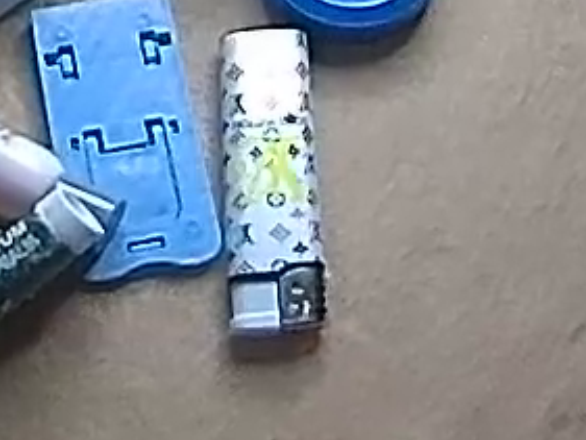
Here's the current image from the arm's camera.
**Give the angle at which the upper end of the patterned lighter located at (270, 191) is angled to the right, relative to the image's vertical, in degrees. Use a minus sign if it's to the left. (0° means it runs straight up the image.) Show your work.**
Ends: upper (260, 28); lower (277, 353)
Result: -3

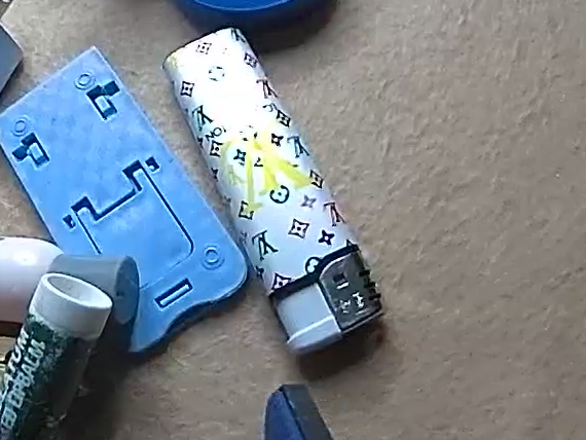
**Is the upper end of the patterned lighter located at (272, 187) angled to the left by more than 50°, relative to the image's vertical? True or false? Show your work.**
Ends: upper (192, 40); lower (345, 338)
Result: False.

